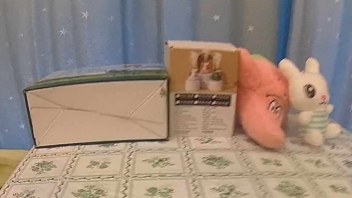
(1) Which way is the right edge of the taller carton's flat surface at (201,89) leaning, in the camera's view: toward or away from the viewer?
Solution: Away.
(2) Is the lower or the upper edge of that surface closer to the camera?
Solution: Upper.
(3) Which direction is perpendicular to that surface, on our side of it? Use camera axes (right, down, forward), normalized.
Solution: (0.09, 0.25, -0.96)
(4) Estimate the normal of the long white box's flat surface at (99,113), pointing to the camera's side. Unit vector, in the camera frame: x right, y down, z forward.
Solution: (0.10, 0.20, -0.98)
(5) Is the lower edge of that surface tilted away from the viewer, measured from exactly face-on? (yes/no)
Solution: Yes.
